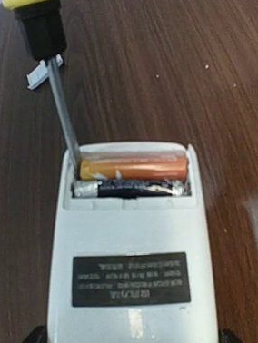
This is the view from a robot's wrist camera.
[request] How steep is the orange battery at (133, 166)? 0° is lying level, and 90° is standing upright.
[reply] 28°
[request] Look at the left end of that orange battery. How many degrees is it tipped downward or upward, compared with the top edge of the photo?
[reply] 2° down
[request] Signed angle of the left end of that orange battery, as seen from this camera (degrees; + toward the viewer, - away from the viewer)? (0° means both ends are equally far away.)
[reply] 1
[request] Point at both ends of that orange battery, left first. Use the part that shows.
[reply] (80, 169) and (187, 164)
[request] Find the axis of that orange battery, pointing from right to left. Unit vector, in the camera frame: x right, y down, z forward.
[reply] [-1.00, 0.04, 0.01]
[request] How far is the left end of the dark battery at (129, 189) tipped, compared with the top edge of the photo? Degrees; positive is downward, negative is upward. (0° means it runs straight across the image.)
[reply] 2
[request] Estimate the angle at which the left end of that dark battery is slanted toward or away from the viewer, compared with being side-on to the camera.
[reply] 2° away
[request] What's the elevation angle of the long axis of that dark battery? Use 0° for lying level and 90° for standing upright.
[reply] 27°
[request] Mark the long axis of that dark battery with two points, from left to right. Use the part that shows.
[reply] (73, 190) and (185, 187)
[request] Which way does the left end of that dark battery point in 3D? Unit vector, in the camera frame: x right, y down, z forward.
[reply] [-1.00, 0.03, 0.03]
